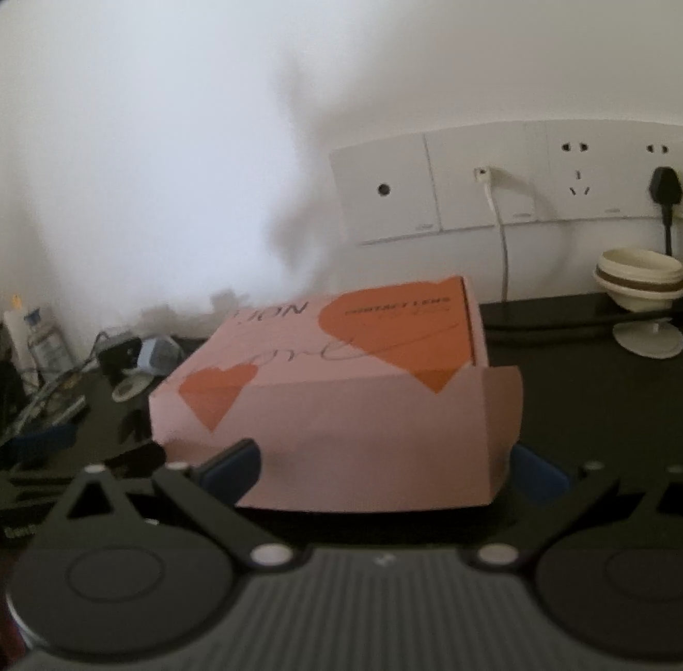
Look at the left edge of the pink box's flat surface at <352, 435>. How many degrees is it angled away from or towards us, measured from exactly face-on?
17 degrees away from us
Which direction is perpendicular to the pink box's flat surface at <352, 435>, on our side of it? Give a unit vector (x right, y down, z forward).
x=-0.31, y=-0.02, z=-0.95
